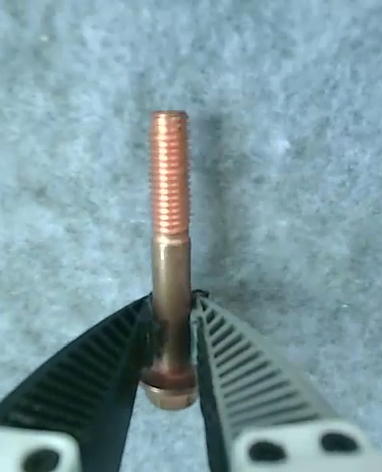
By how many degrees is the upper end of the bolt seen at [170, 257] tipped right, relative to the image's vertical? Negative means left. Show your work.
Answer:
Ends: upper [168, 111]; lower [173, 409]
Result: -1
